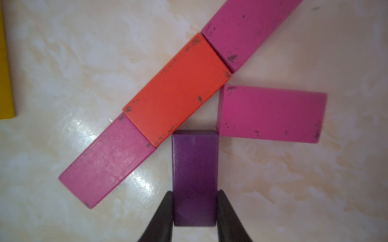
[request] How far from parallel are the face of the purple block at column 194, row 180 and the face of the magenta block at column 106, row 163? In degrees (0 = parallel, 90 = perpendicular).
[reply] 4°.
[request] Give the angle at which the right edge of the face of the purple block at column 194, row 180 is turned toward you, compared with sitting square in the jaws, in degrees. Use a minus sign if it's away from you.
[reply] 1
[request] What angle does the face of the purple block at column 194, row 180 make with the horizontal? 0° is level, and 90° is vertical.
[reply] 3°.
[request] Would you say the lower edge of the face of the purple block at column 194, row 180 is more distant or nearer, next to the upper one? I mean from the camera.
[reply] More distant.
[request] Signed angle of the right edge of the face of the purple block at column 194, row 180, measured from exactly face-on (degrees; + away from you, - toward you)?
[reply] 0
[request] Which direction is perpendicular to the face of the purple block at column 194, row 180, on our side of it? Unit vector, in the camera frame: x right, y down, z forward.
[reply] x=-0.01, y=0.09, z=-1.00
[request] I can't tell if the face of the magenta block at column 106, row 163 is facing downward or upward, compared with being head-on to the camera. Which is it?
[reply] Down.
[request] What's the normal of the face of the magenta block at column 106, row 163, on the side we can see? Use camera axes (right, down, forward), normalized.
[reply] x=0.03, y=0.15, z=-0.99
